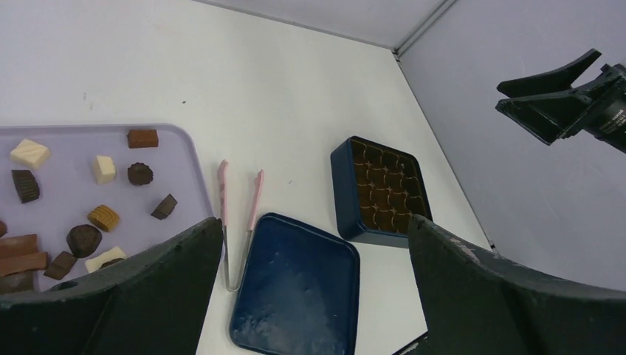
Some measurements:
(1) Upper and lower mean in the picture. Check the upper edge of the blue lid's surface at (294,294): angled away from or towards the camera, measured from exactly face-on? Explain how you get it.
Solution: Normal (right, down, forward): [0.52, -0.43, -0.74]
Result: Away from the camera
